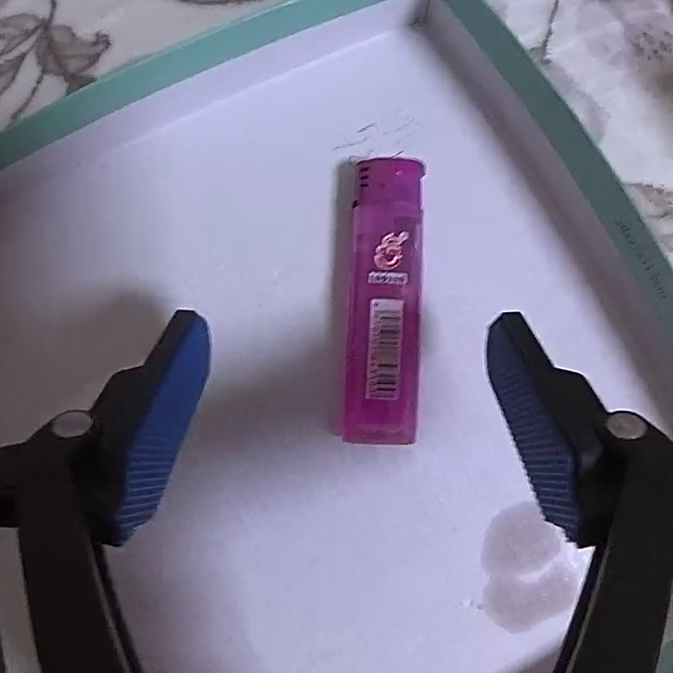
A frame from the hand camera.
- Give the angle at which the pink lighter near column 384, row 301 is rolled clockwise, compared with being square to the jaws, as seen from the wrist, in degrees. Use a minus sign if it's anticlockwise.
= 4
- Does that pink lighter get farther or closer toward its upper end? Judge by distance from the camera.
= Farther
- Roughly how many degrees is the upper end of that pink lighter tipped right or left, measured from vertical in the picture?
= Right by 2 degrees
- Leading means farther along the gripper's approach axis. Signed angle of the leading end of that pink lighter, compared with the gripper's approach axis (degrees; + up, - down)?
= 51
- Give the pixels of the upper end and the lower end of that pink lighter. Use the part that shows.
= column 388, row 156 and column 377, row 446
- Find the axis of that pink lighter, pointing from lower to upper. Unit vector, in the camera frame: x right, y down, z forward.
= (0.06, -0.99, 0.12)
